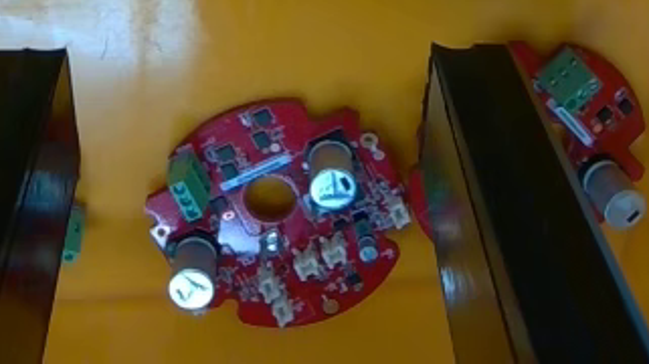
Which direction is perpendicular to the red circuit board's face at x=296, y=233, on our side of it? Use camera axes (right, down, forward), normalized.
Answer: x=0.02, y=0.61, z=-0.79
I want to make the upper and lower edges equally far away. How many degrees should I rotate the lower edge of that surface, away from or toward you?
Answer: turn it toward me by 41 degrees
